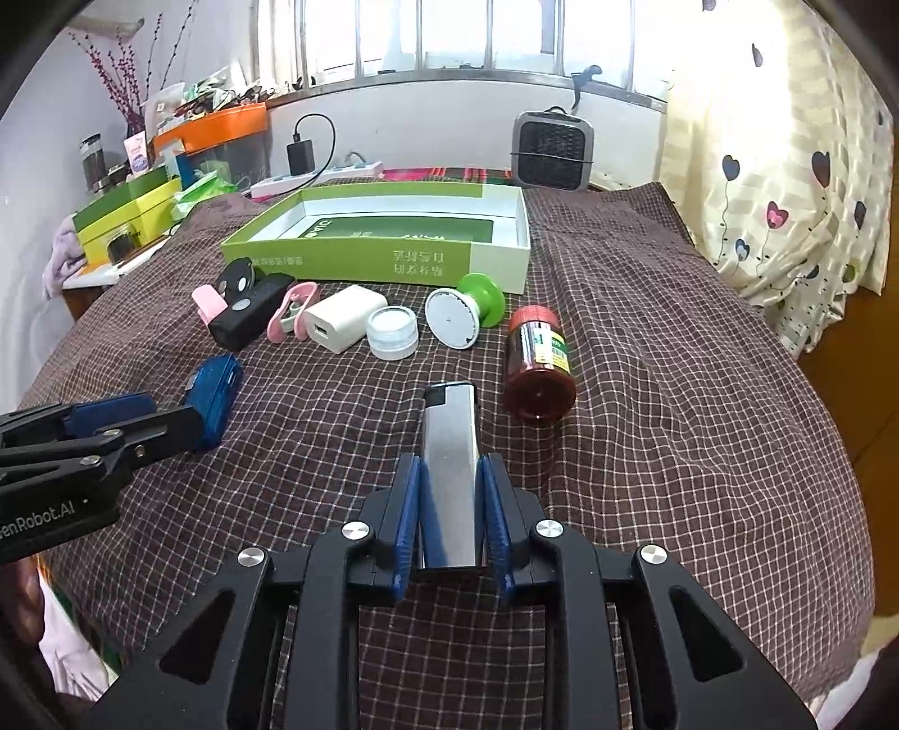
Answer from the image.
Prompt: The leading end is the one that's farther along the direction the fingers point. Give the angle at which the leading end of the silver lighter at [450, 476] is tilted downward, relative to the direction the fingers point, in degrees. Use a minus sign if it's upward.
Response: -28

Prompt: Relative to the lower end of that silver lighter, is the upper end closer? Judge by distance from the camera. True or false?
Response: false

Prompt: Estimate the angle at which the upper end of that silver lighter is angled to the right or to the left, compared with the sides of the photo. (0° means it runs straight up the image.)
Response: 0 degrees

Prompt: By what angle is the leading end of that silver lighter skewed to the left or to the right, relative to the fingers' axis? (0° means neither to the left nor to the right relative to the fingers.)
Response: 0 degrees

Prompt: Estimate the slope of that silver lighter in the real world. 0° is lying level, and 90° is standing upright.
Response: 1 degree

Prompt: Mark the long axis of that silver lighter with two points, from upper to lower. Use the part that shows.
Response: [449, 382] and [450, 568]

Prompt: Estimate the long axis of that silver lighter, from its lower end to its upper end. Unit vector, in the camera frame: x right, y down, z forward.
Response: [-0.01, -0.66, 0.75]

